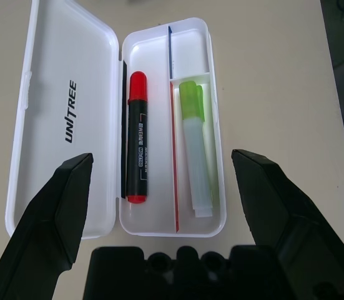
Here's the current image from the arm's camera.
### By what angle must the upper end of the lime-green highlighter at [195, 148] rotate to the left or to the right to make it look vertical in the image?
turn it right by 6 degrees

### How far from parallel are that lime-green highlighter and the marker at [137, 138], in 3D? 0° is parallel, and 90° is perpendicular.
8 degrees

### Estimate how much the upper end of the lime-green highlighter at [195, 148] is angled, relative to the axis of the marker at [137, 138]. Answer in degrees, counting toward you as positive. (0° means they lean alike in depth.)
8

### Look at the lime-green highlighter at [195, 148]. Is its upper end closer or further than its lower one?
further

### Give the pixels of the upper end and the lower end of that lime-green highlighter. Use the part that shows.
[188, 81] and [202, 216]

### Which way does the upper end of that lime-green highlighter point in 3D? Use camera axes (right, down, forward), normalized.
x=-0.09, y=-0.98, z=0.16

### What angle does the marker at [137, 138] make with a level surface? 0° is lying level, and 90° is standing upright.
1 degree

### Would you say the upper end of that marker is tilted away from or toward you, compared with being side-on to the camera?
away

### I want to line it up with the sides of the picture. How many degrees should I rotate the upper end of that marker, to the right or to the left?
turn it left by 1 degree

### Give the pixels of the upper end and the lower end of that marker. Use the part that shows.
[138, 71] and [136, 203]

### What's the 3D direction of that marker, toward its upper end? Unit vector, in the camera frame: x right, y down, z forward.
x=-0.02, y=-0.96, z=0.29

